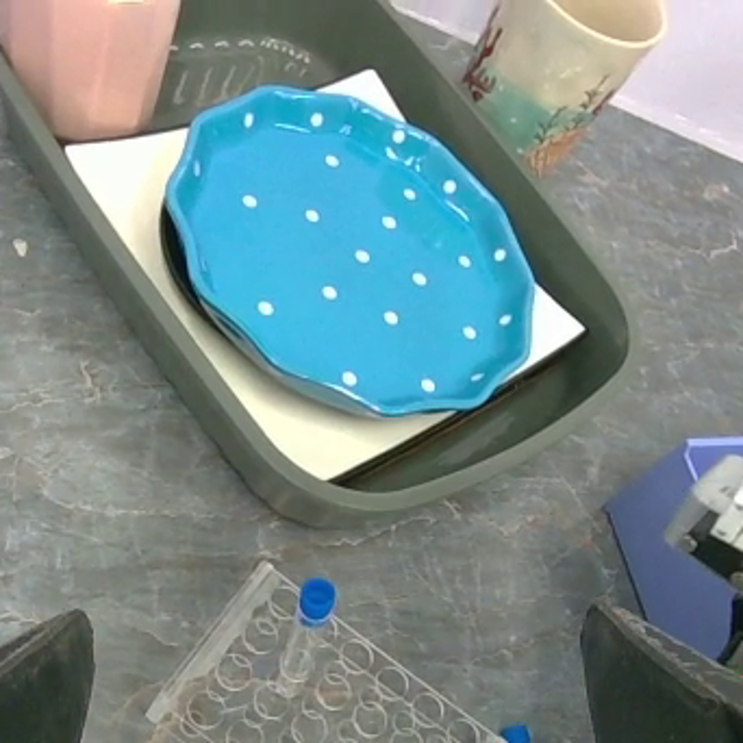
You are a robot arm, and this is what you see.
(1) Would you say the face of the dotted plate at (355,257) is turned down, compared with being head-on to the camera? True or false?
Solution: False
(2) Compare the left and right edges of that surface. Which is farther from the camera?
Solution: Right
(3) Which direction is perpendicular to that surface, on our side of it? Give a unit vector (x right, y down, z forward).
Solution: x=0.43, y=-0.52, z=-0.74
